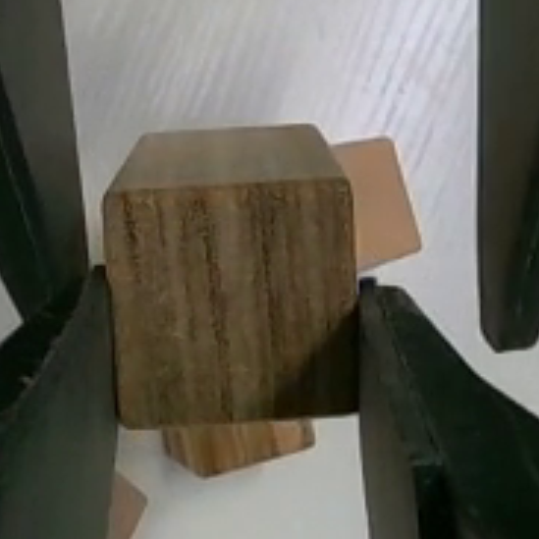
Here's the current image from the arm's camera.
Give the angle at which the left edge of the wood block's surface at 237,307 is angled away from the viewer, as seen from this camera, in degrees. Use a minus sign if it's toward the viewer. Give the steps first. Normal (right, down, forward): x=0.04, y=0.25, z=-0.97
Result: -1
